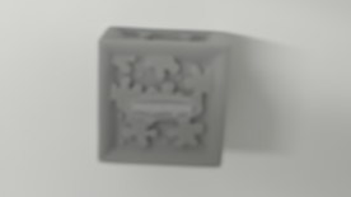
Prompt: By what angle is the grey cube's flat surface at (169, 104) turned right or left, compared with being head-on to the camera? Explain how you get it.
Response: Normal (right, down, forward): (0.00, 0.22, -0.98)
Result: 1 degree left

